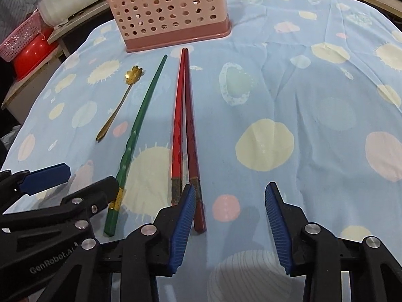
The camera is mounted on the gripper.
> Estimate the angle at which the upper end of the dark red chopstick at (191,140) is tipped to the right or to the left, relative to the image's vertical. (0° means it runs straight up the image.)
to the left by 5°
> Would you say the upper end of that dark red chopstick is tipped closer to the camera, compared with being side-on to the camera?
nope
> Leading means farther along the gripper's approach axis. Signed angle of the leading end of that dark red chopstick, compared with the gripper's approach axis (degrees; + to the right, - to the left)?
-13
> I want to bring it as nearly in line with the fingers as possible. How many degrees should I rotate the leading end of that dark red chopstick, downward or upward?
turn it downward by 37°
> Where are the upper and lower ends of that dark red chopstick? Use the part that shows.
(185,48) and (202,232)
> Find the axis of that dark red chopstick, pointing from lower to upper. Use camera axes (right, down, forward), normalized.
x=-0.10, y=-0.80, z=0.59
